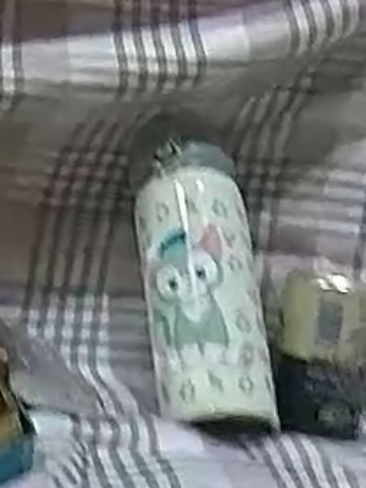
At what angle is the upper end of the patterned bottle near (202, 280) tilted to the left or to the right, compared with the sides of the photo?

7° to the left

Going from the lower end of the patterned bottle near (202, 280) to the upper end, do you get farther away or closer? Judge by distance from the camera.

farther away

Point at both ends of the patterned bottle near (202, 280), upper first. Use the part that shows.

(178, 122) and (220, 439)

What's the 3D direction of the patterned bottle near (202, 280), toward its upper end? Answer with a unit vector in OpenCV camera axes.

(-0.09, -0.88, 0.47)

